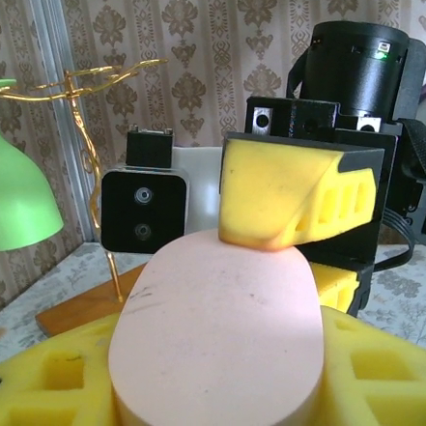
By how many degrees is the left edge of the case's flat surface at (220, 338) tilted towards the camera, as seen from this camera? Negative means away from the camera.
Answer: 2
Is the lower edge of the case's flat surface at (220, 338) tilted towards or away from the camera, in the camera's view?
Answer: towards
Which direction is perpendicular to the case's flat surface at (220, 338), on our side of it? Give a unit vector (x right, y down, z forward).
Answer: (0.01, -0.85, -0.53)
